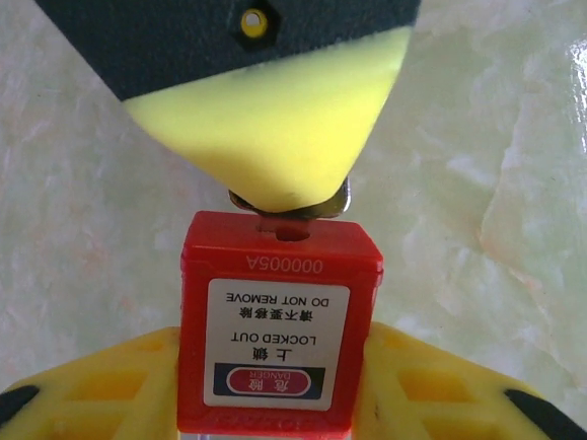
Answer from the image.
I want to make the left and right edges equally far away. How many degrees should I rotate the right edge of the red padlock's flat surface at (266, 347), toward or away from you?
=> turn it 2 deg toward me
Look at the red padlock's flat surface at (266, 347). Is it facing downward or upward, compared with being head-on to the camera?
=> downward
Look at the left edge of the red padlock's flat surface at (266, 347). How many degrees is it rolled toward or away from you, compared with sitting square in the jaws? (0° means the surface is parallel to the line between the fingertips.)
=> 2 deg toward me
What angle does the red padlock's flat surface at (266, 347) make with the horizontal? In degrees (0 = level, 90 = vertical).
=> 38 deg
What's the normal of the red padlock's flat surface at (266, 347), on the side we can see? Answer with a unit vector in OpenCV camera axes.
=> [0.09, 0.38, -0.92]
